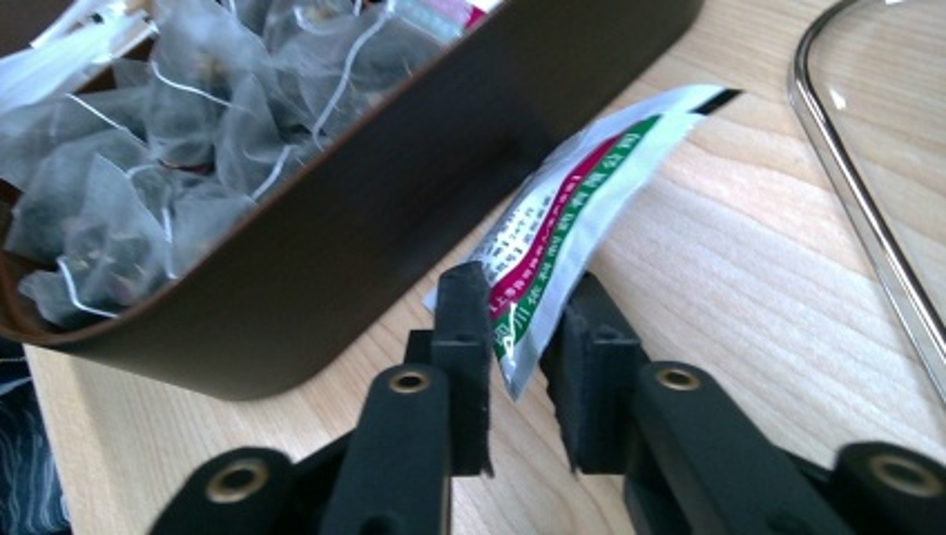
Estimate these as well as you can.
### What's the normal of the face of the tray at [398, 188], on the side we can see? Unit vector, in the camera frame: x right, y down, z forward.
[0.64, 0.60, -0.48]

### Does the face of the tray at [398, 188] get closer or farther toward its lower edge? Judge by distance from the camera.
farther

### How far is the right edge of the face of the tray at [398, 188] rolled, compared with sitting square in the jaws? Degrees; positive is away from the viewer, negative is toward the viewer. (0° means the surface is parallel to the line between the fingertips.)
40

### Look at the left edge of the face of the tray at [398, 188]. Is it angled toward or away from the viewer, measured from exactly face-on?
toward the viewer

